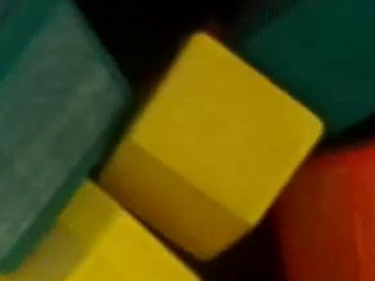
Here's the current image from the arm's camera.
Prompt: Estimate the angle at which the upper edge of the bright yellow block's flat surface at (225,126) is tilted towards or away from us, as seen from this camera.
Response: away by 1 deg

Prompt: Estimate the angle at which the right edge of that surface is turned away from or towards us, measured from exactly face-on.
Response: away by 8 deg

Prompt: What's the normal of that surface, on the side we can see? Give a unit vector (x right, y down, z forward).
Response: x=0.11, y=0.00, z=-0.99

